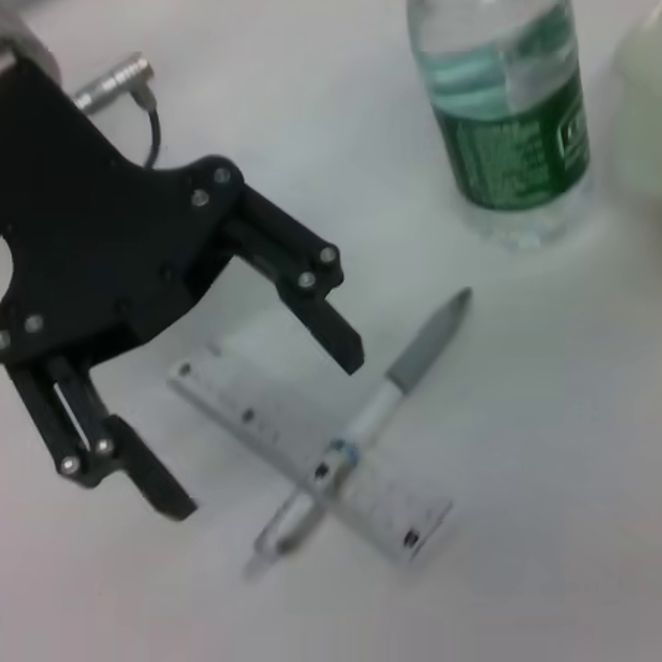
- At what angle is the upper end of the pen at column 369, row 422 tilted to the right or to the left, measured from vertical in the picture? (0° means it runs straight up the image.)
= right by 37 degrees
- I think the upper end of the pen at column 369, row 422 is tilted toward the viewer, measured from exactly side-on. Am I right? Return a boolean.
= false
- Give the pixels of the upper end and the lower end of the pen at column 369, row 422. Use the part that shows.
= column 469, row 289 and column 263, row 563
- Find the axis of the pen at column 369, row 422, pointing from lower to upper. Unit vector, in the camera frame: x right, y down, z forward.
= x=0.60, y=-0.74, z=0.29
